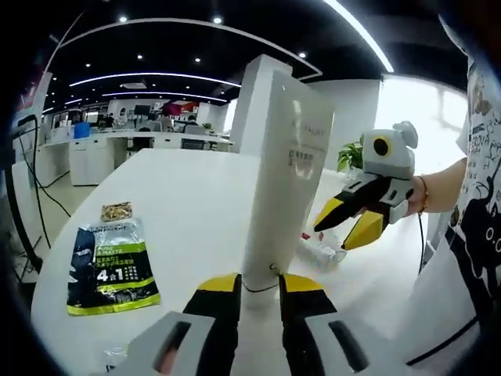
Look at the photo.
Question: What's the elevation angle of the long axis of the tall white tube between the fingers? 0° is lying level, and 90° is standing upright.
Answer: 86°.

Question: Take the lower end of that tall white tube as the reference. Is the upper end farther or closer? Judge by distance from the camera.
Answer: Closer.

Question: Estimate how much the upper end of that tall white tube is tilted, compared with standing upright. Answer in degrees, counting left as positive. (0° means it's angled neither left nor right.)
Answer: 2

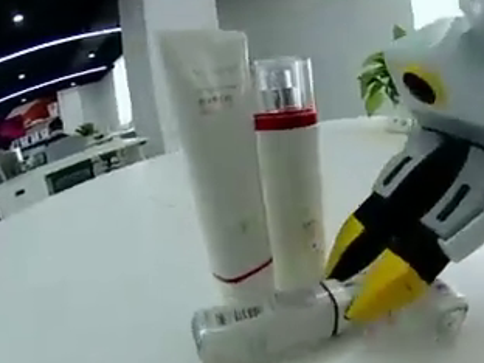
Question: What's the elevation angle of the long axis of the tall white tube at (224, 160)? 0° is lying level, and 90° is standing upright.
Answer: 87°.

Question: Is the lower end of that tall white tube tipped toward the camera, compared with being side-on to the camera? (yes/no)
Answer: No.

